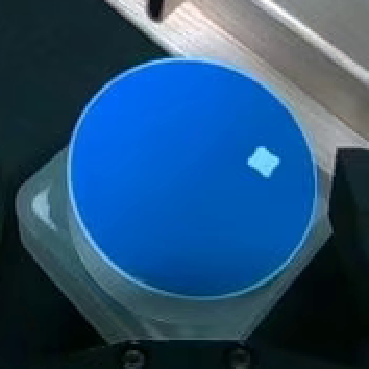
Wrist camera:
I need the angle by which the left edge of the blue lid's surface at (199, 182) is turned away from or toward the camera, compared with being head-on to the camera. Toward the camera by 5 deg.
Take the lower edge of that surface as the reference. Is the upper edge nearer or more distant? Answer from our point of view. More distant.
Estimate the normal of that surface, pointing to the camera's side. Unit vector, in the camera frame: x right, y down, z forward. x=0.07, y=-0.38, z=-0.92
